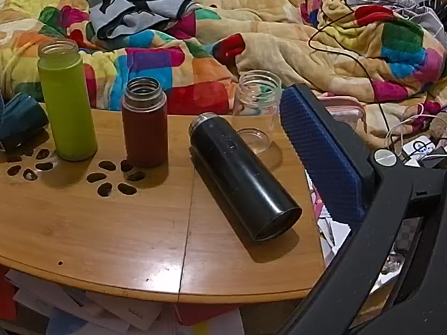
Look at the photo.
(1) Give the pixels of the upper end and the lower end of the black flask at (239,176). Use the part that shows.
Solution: (197,116) and (281,234)
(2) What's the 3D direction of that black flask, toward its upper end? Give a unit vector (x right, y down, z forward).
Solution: (-0.45, -0.68, 0.57)
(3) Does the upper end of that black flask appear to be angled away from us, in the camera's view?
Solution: yes
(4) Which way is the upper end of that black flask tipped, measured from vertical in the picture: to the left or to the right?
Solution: to the left
